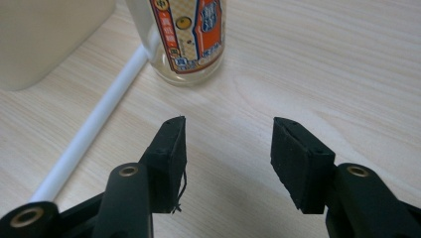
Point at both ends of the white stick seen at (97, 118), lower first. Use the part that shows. (38, 204) and (146, 48)
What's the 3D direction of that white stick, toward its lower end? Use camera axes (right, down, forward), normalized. (-0.35, 0.83, -0.43)
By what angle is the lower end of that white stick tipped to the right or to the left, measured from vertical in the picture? To the left by 34 degrees.
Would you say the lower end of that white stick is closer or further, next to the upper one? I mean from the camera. Closer.
